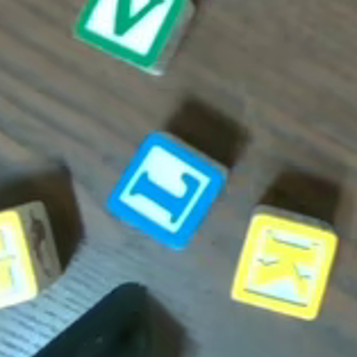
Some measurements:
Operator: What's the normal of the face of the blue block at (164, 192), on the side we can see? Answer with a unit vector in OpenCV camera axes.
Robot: (-0.11, 0.06, -0.99)
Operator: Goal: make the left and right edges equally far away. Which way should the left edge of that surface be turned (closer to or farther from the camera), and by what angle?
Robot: Turn it 7° closer to the camera
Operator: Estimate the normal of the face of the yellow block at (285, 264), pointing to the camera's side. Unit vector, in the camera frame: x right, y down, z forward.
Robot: (-0.12, 0.07, -0.99)
